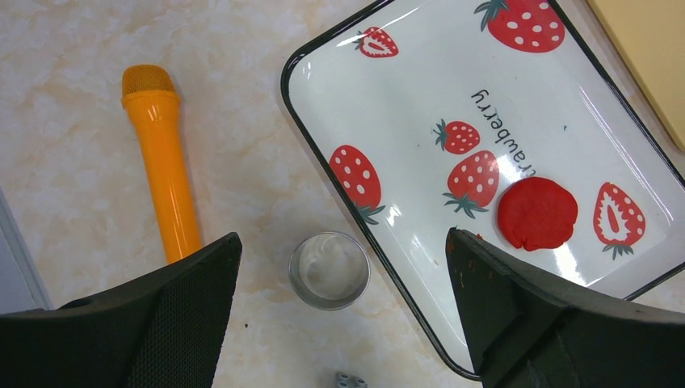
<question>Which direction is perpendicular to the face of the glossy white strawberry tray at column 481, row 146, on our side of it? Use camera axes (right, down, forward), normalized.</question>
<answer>(-0.07, -0.06, -1.00)</answer>
